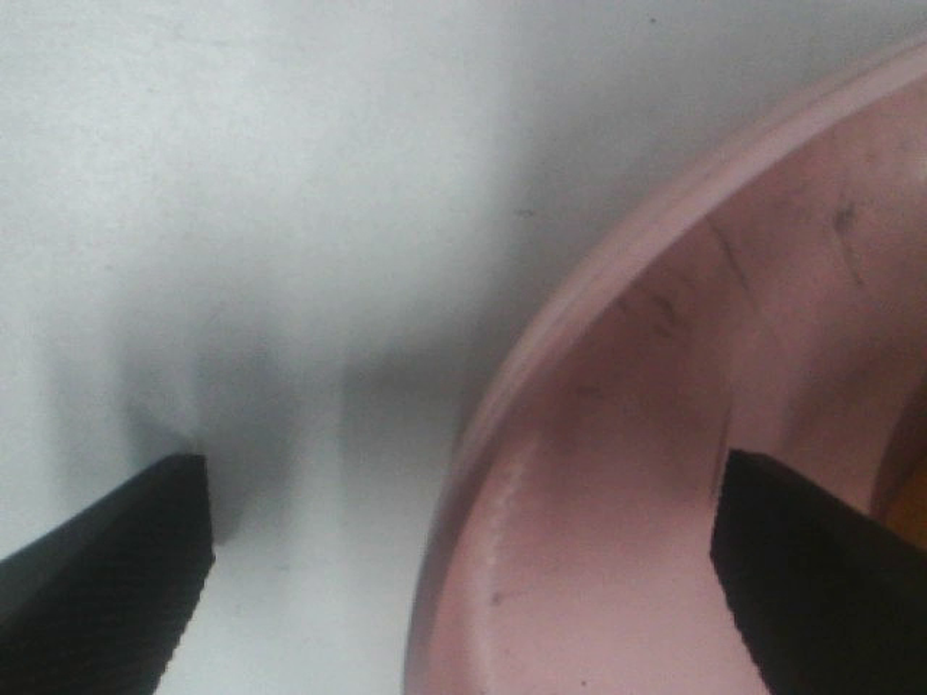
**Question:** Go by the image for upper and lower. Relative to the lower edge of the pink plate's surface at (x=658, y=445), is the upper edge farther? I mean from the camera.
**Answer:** no

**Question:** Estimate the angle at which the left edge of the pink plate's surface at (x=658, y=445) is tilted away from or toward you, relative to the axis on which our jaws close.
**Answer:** 6 degrees toward

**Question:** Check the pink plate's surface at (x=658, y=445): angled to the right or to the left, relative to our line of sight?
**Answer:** right

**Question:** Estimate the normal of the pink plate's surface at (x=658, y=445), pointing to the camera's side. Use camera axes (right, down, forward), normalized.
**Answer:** [0.13, 0.39, -0.91]

